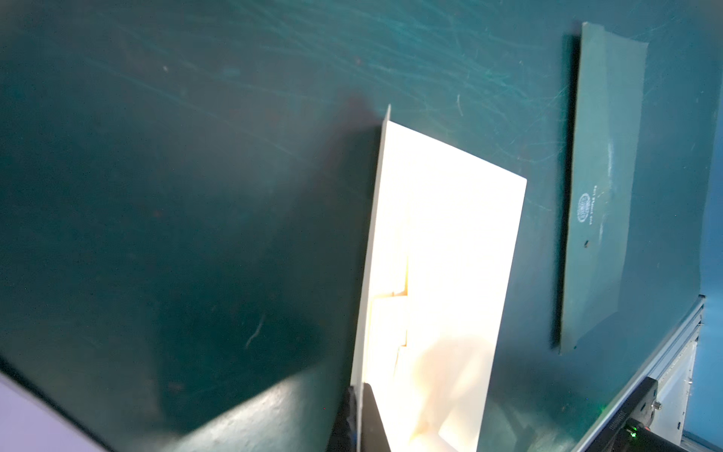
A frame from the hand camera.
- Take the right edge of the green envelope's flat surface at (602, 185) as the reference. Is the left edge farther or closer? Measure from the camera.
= Closer
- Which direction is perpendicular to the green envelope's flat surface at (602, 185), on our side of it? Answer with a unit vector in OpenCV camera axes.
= (0.47, 0.12, -0.87)
